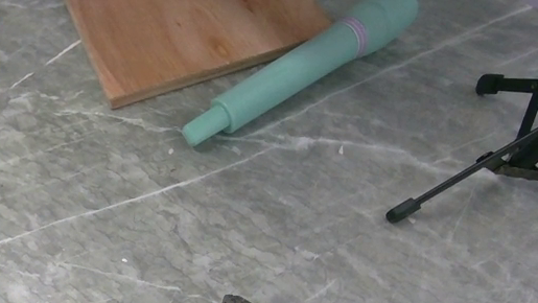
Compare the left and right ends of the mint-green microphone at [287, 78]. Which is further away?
the right end
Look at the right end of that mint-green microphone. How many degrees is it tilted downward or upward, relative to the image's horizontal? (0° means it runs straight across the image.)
31° upward
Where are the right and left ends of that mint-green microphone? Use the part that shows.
[416, 0] and [185, 139]
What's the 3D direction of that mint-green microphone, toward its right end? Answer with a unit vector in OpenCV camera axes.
x=0.75, y=-0.47, z=0.47
